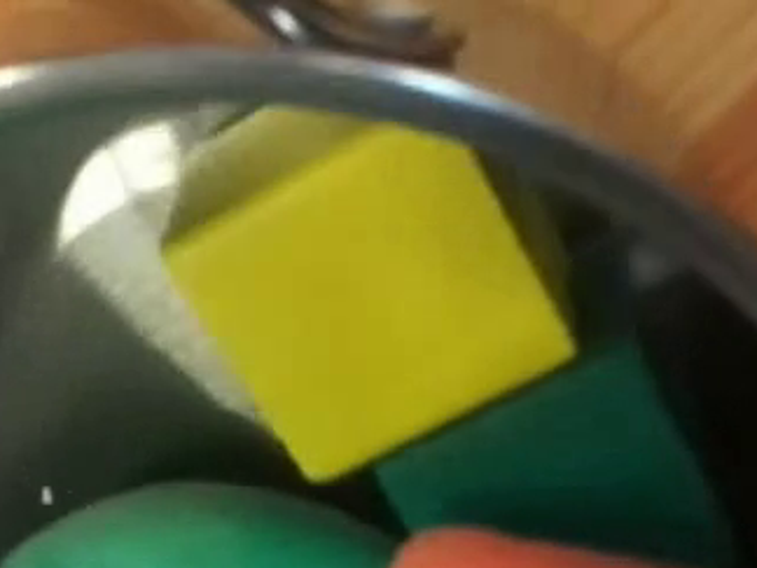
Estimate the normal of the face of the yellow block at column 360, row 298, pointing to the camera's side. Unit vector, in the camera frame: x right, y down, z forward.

[-0.11, 0.42, -0.90]

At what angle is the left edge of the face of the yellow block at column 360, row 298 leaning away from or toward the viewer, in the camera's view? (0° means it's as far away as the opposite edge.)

7 deg away from the viewer

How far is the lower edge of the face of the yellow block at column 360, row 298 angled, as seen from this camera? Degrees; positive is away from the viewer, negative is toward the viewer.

26

